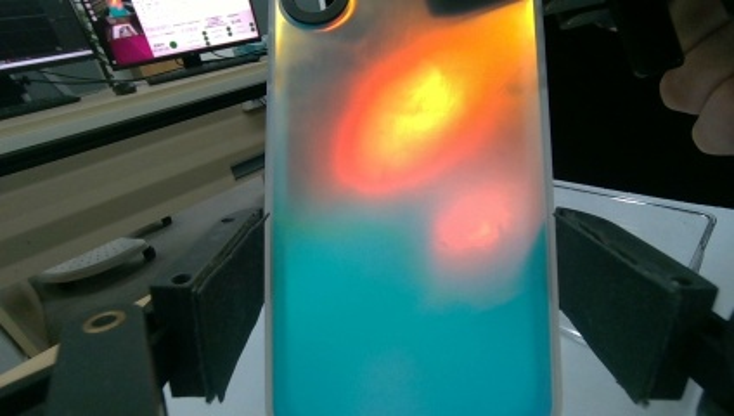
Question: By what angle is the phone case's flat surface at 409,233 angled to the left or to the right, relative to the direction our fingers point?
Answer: To the left by 1°

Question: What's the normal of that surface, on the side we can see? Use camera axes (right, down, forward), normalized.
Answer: (-0.02, -0.18, -0.98)

